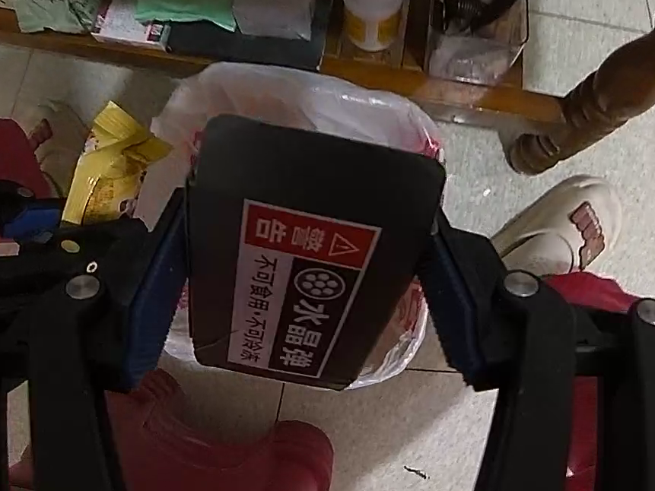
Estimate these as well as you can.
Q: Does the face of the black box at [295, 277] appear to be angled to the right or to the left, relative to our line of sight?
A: Left.
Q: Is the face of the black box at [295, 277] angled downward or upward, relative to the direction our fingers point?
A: Down.
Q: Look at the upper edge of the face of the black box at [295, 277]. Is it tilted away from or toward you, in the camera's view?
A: Toward.
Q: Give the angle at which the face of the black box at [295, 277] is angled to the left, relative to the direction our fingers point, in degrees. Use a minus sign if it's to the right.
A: 7
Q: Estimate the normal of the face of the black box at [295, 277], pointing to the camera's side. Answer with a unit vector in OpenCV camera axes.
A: x=-0.09, y=0.70, z=-0.71
